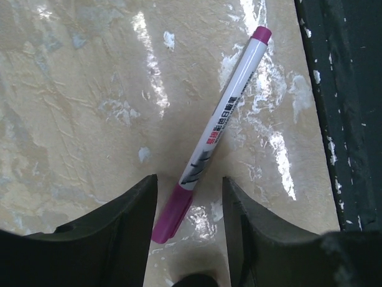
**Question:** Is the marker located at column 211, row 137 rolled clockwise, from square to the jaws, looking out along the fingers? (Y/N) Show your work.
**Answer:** Ends: upper column 265, row 27; lower column 158, row 243
Axis, lower to upper (right, down, forward): [0.43, -0.88, -0.20]
Fingers: [0.03, -0.75, 0.66]
Result: Y

